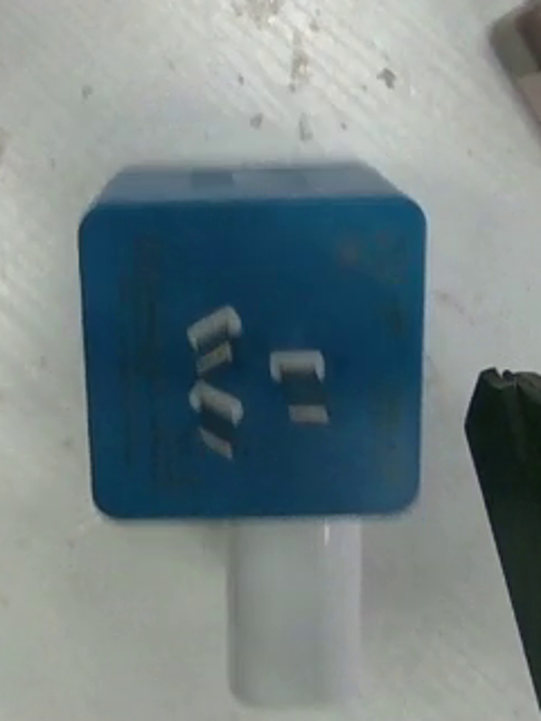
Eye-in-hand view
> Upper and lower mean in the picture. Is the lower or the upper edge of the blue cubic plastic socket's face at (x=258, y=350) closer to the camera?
upper
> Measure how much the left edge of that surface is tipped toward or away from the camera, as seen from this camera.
toward by 3°
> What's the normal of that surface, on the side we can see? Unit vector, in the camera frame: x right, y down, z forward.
x=0.06, y=0.28, z=-0.96
